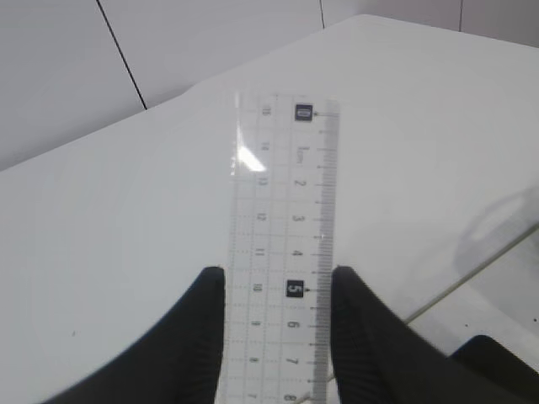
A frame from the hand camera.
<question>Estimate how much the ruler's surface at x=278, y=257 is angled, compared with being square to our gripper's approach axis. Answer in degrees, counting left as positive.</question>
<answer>0</answer>
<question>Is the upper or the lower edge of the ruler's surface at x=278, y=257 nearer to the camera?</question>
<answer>the upper edge</answer>
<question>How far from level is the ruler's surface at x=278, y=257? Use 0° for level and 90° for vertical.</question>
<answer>56 deg</answer>
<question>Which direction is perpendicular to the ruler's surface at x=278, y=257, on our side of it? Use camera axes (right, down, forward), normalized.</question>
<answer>(-0.01, 0.10, -1.00)</answer>
